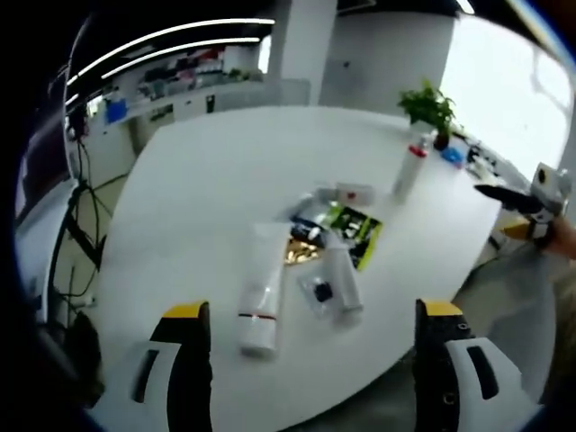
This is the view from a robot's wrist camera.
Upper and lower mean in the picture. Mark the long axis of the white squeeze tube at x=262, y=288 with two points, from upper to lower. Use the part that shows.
x=274, y=220 and x=254, y=356

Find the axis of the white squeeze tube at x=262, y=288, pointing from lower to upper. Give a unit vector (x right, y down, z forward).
[0.07, -0.61, 0.79]

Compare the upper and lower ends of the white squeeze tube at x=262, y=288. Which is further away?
the upper end

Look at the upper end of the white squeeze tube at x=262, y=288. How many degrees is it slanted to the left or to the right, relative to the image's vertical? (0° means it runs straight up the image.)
to the right by 8 degrees

